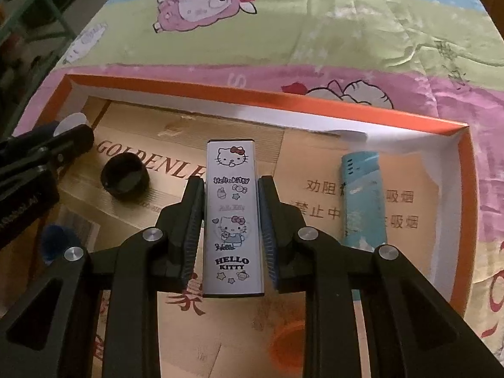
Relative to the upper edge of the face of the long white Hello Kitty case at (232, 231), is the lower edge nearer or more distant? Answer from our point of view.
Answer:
Nearer.
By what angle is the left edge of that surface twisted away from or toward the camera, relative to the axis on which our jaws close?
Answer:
2° away from the camera.
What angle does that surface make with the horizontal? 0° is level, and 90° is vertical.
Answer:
11°.
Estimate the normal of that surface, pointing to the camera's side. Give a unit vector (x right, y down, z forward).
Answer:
(0.03, -0.41, -0.91)
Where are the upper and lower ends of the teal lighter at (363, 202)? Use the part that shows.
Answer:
(361, 151) and (362, 252)
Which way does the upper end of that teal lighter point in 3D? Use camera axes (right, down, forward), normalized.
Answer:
(0.14, -0.94, 0.33)
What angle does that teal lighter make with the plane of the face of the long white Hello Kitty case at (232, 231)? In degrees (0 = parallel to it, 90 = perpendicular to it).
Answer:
5°.
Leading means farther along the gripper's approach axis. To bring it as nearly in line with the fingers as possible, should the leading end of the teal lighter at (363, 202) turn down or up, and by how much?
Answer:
Turn it 41° down.
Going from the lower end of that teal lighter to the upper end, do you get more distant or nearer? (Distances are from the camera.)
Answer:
More distant.
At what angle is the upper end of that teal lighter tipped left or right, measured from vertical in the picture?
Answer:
1° left.
